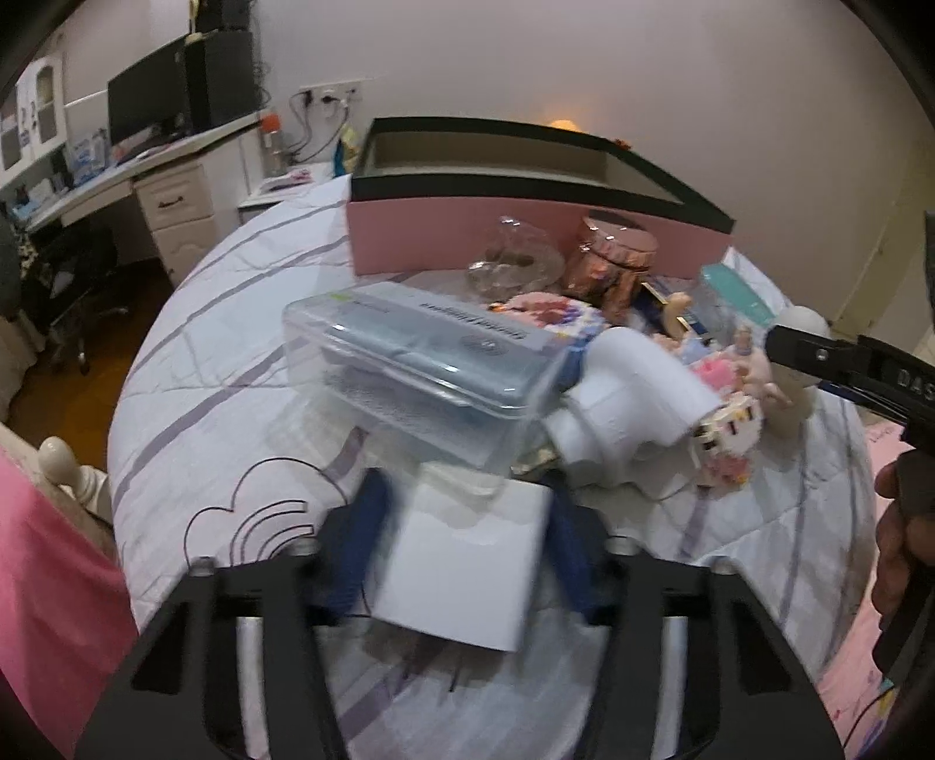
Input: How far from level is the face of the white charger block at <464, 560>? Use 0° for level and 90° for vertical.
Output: 1 deg
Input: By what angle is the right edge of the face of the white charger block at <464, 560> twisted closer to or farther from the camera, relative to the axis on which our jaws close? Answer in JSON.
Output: {"direction": "farther", "degrees": 3}
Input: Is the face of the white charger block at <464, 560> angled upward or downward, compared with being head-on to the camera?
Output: up
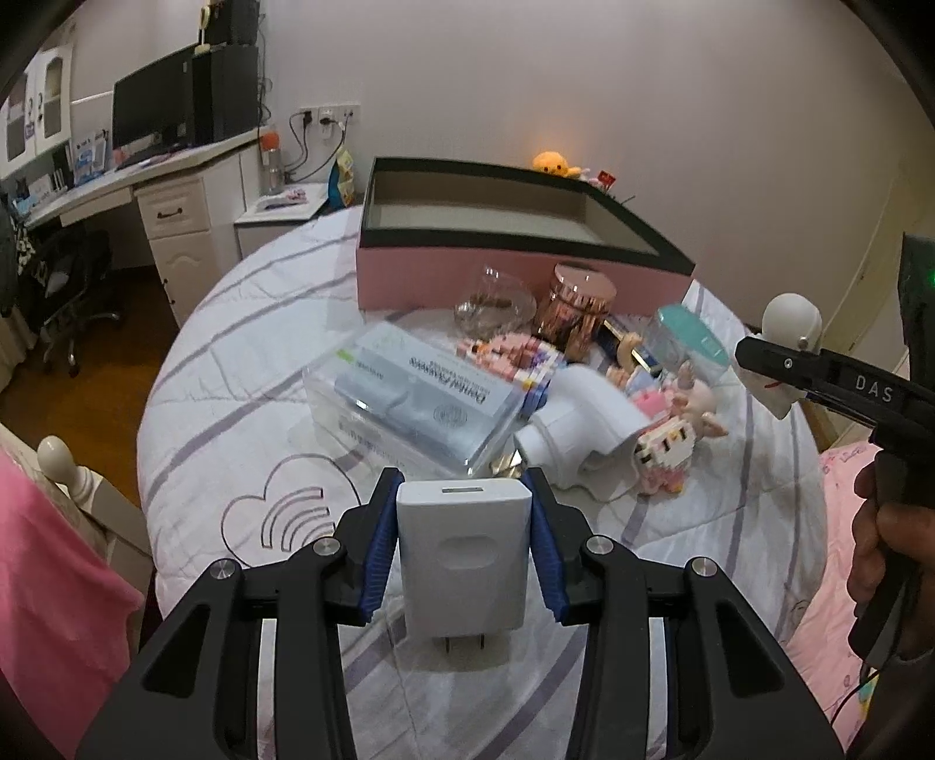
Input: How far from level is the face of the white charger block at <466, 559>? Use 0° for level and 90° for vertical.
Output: 49 deg
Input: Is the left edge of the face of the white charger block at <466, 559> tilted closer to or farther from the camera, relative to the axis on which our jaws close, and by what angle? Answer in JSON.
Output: {"direction": "closer", "degrees": 3}
